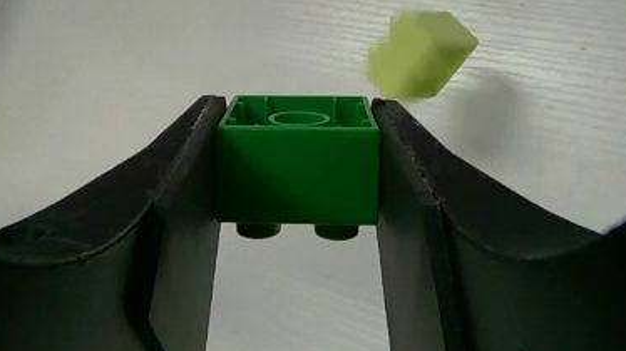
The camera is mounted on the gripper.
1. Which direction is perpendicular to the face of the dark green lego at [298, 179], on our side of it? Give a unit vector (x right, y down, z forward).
[-0.03, 0.32, -0.95]
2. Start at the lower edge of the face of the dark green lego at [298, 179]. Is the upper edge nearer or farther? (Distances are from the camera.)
nearer
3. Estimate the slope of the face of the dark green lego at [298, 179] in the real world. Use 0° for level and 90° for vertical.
37°
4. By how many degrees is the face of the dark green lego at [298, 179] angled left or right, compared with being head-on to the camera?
3° left
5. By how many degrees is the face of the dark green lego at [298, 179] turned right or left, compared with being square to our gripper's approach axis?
2° left
